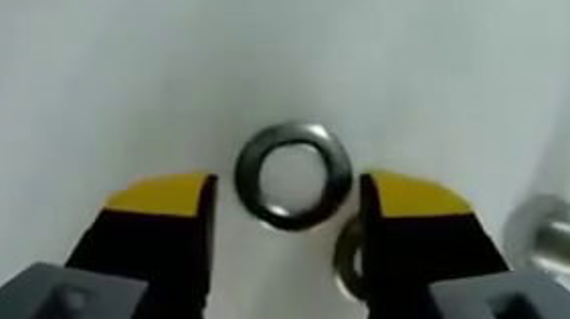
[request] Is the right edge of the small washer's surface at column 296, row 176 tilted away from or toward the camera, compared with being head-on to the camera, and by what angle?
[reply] 3 degrees away
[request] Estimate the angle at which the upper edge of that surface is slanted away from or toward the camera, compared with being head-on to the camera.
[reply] 7 degrees toward
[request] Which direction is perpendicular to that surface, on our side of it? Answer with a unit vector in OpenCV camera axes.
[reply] x=0.02, y=0.09, z=-1.00
